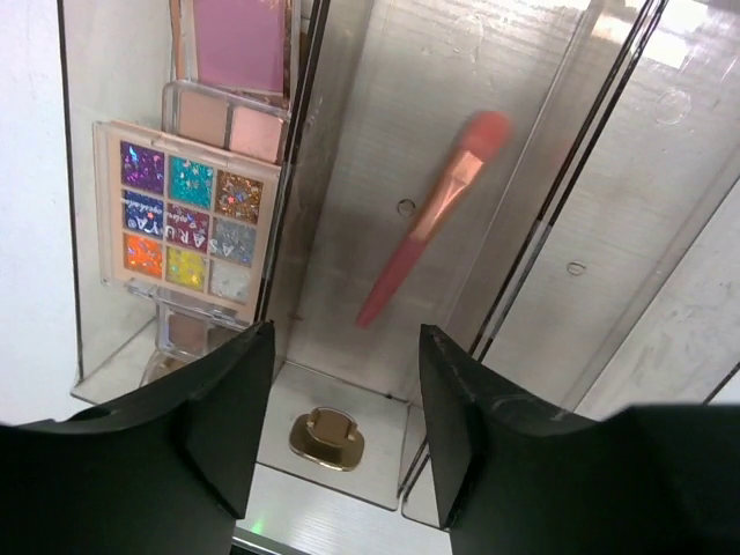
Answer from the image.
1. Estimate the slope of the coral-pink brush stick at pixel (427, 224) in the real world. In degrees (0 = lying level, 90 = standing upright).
2 deg
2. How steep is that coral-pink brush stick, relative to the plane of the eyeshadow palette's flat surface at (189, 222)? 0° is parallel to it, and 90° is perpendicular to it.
2 deg
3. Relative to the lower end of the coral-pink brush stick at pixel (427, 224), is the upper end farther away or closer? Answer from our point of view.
closer
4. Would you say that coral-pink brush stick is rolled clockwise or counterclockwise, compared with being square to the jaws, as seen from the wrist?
clockwise
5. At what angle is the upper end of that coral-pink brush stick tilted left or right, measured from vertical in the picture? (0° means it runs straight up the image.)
33 deg right
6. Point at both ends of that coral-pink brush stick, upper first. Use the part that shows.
(500, 112) and (359, 327)
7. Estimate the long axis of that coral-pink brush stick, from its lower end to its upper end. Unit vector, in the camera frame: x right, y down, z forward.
[0.46, -0.73, -0.51]
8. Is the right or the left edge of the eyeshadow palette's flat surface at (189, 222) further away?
left
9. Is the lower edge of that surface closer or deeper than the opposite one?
deeper
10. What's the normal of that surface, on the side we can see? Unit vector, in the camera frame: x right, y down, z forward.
[-0.14, 0.47, -0.87]
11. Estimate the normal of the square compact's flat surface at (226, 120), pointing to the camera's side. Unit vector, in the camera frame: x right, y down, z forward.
[-0.09, 0.16, -0.98]
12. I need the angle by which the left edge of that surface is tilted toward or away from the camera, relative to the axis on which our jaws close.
6 deg away
